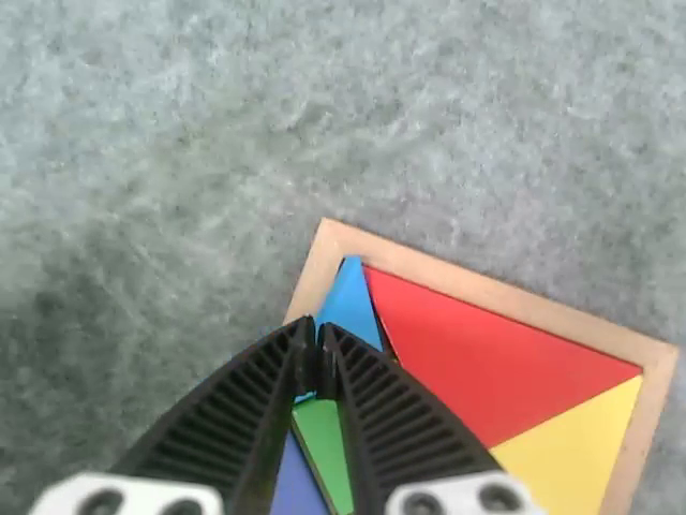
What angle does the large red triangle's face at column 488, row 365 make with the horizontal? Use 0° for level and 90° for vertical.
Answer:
1 degree.
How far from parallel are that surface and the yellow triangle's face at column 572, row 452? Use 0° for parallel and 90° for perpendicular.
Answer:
1 degree.
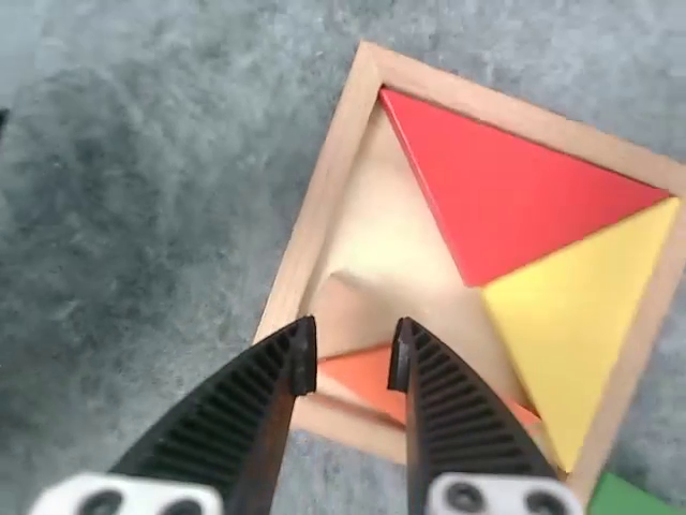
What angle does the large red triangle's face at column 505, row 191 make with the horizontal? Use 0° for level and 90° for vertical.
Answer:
1 degree.
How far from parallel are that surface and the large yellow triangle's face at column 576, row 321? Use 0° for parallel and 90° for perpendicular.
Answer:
1 degree.
